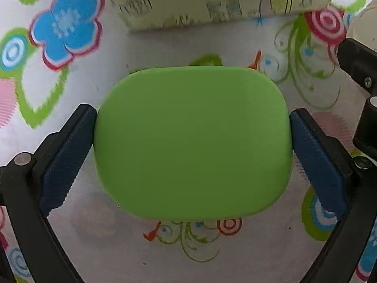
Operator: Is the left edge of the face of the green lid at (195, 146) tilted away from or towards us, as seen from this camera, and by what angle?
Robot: 0°
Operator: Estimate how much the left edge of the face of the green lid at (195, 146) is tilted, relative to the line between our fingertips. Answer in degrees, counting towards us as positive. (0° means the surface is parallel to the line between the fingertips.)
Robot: -1
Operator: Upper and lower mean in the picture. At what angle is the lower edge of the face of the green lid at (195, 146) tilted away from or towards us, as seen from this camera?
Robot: 0°
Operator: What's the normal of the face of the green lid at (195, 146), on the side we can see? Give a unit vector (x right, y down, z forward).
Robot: [-0.02, -0.02, -1.00]
